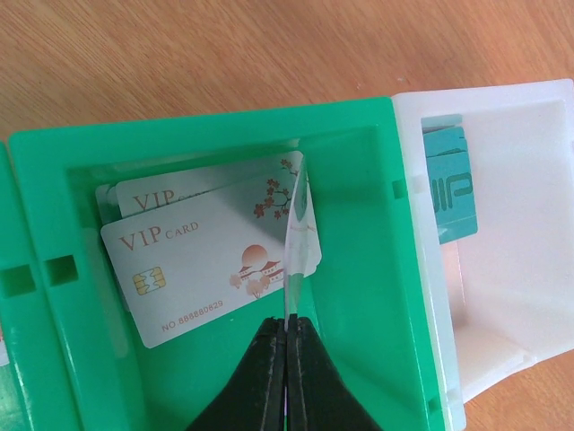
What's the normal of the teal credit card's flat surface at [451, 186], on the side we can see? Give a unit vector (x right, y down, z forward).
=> [0.42, 0.00, -0.91]
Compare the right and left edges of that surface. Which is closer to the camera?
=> Left
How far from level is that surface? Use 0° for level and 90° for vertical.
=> 0 degrees
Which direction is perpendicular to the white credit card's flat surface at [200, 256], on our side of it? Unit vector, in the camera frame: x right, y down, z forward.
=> [0.42, 0.03, -0.91]
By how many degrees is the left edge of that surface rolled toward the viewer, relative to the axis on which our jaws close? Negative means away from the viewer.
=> 25
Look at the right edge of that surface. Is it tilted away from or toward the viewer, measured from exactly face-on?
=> Away
